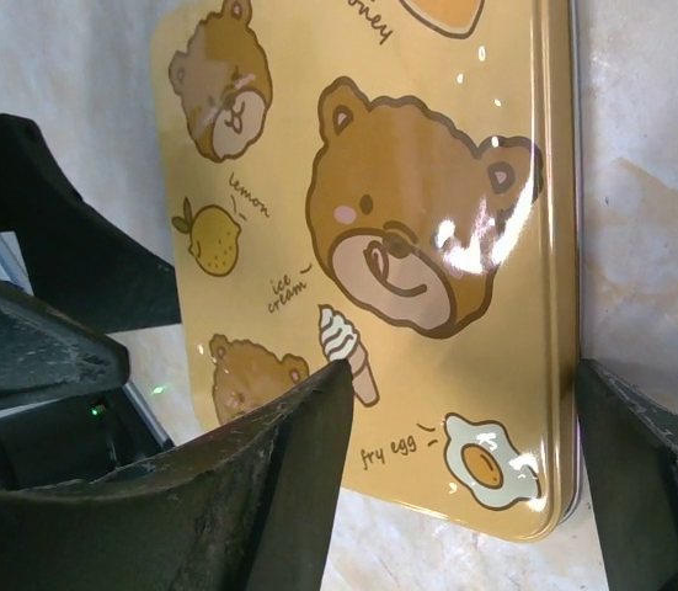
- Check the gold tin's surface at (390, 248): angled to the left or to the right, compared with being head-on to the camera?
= Left
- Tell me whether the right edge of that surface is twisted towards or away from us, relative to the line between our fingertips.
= Towards
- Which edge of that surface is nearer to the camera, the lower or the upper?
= Upper
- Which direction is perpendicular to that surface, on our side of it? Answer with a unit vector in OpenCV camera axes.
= x=-0.73, y=0.19, z=-0.66
